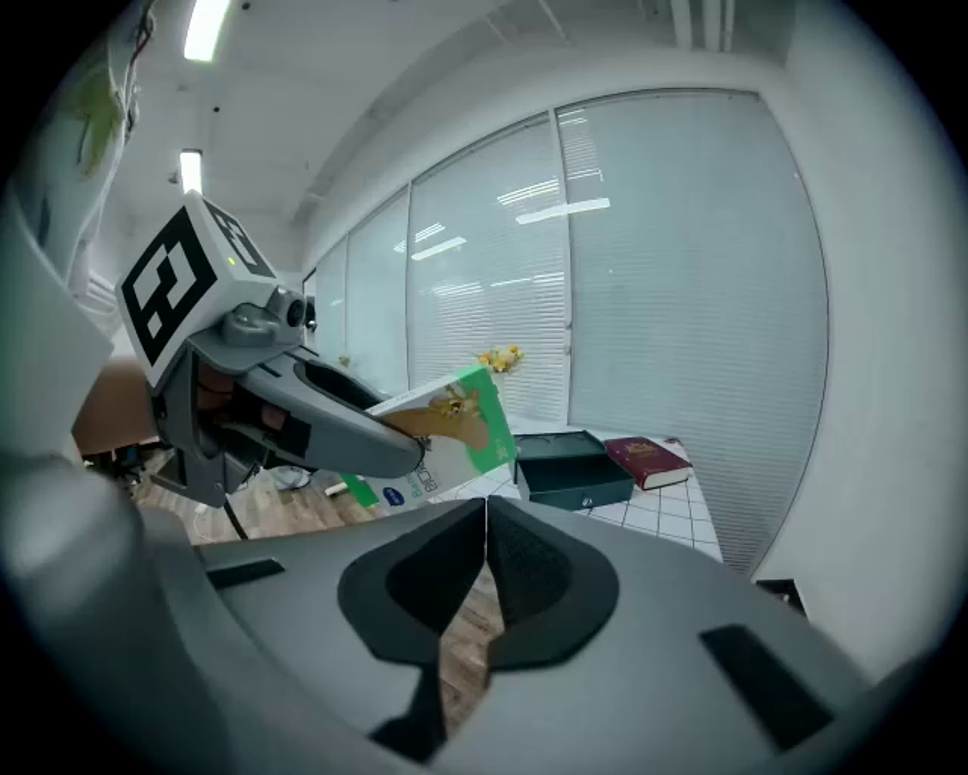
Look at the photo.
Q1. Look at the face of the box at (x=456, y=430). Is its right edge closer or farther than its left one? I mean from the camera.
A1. farther

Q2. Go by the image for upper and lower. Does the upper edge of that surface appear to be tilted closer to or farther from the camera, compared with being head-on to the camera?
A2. closer to the camera

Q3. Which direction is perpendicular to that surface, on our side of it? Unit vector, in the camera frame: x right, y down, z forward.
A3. (0.29, 0.16, -0.94)

